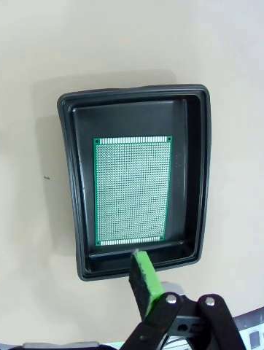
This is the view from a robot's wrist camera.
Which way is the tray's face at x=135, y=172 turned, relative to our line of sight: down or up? Down.
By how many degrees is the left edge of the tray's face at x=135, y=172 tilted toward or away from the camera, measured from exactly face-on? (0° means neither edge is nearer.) Toward by 15 degrees.
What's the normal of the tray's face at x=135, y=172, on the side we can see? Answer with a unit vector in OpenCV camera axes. x=0.23, y=0.31, z=-0.92
